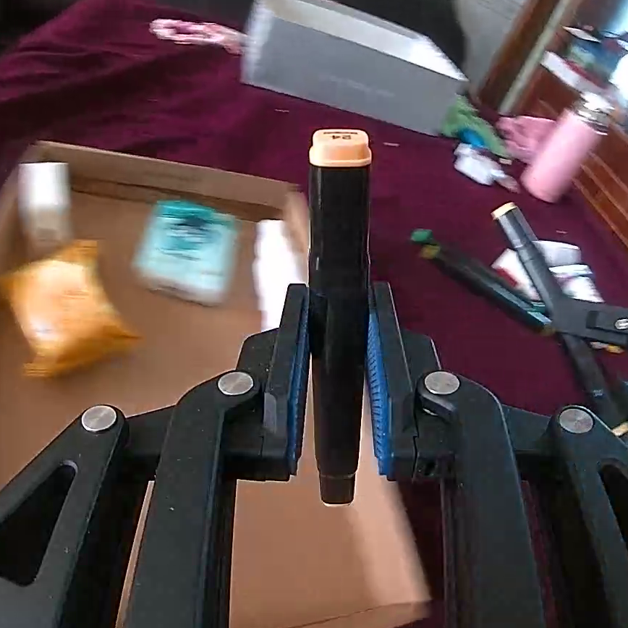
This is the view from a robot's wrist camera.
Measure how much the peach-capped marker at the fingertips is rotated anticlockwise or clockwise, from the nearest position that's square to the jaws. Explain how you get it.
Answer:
Ends: upper <339, 129>; lower <340, 504>
Axis, lower to upper (right, down, forward): [-0.02, -0.90, -0.43]
Fingers: [0.03, -0.53, 0.85]
Result: Anticlockwise by 1°.
